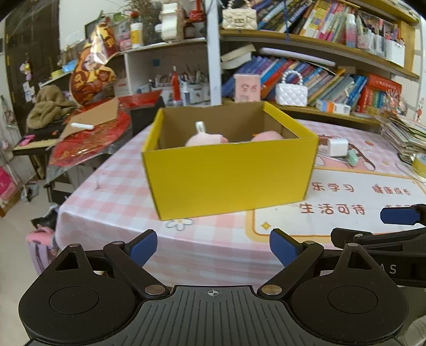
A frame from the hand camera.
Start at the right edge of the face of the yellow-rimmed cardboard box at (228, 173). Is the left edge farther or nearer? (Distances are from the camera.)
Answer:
nearer
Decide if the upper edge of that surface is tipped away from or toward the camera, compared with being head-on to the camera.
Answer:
toward the camera
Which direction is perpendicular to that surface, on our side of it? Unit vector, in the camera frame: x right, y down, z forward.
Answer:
(0.14, 0.55, -0.82)
